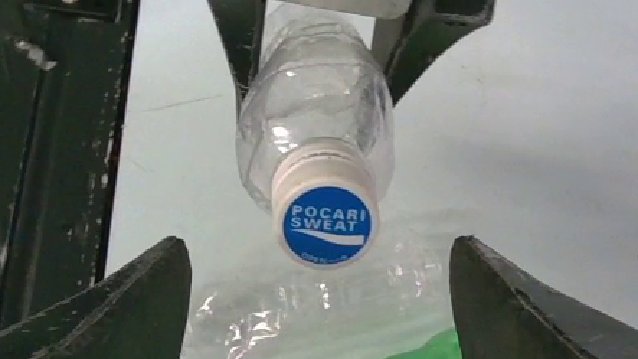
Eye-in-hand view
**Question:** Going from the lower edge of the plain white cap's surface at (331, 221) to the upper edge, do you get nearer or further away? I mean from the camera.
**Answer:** Nearer

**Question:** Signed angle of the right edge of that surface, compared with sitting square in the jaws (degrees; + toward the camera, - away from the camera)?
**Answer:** -10

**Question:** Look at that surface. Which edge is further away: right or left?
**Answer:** Right

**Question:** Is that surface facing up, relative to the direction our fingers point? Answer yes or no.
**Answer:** Yes

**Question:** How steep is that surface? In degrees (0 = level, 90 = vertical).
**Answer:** 39°

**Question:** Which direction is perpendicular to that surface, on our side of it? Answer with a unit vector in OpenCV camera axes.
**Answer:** [0.17, 0.36, -0.92]

